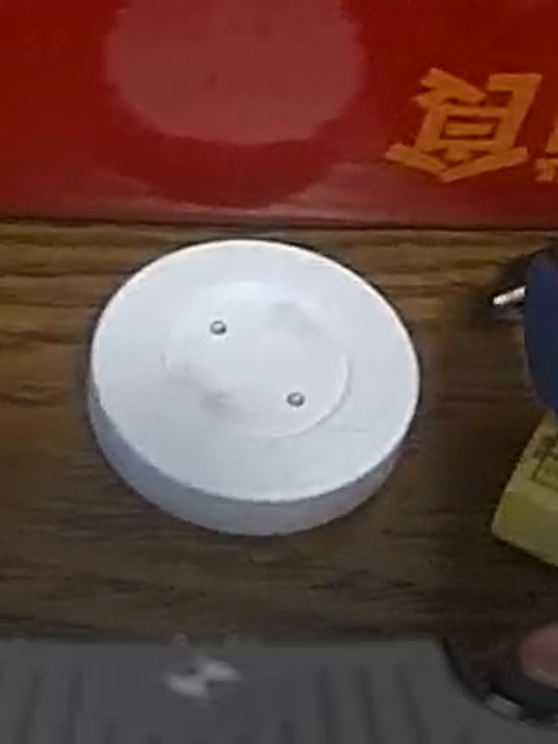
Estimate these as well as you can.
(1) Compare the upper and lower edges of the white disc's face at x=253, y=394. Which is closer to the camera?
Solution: lower
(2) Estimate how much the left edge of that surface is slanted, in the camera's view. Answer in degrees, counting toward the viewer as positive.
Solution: 8
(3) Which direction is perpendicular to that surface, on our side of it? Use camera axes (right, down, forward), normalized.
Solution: x=0.13, y=-0.57, z=-0.81
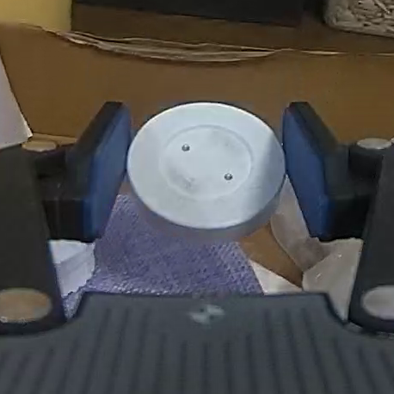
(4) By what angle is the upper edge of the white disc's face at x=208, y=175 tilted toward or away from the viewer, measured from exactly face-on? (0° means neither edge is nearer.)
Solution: 28° away
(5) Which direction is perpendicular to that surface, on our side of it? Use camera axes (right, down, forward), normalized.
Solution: x=-0.01, y=-0.44, z=-0.90
